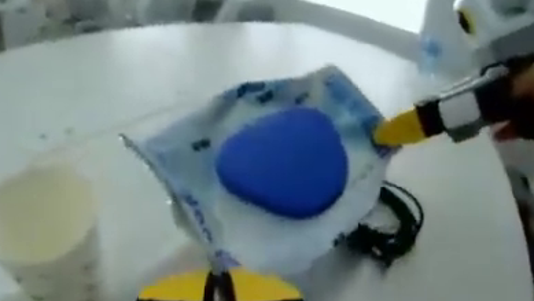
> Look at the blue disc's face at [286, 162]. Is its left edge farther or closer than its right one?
Closer
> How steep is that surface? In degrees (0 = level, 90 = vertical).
20 deg
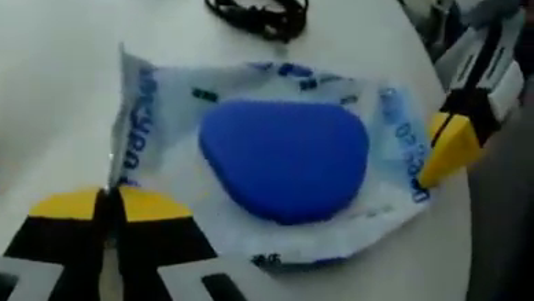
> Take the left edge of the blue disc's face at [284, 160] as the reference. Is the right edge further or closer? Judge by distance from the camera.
Further
